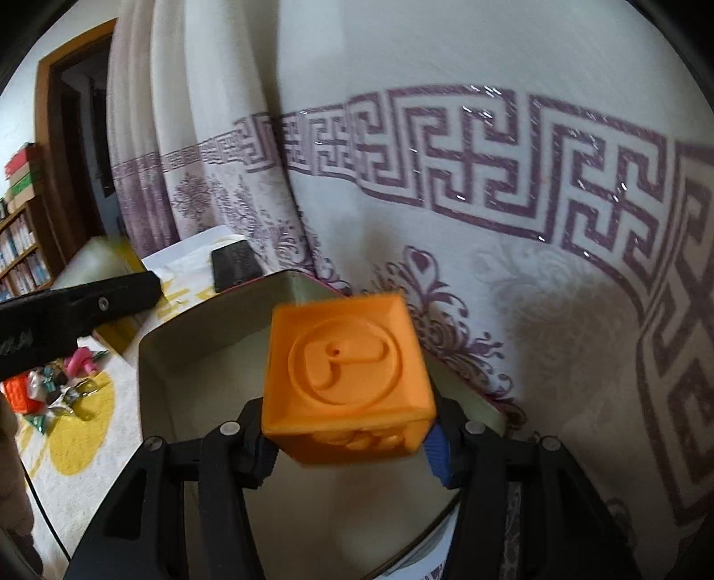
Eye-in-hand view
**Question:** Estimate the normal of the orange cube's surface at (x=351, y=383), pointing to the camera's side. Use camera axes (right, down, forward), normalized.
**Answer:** [-0.05, -0.70, -0.71]

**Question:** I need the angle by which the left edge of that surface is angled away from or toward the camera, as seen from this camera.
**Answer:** away by 4°

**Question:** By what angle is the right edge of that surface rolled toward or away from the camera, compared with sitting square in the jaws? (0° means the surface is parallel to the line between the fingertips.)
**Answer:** toward by 4°

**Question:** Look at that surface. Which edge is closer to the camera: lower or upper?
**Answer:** lower

